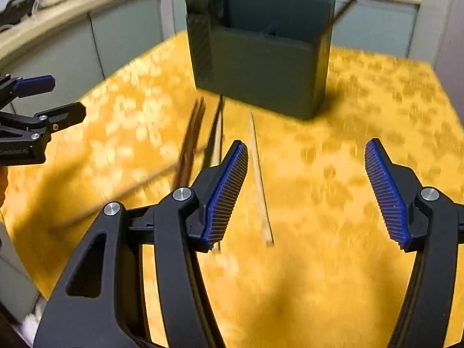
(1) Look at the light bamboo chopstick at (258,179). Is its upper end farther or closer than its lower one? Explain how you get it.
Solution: Ends: upper (250,111); lower (270,246)
Axis, lower to upper (right, down, forward): x=-0.02, y=-0.76, z=0.65
Result: Farther
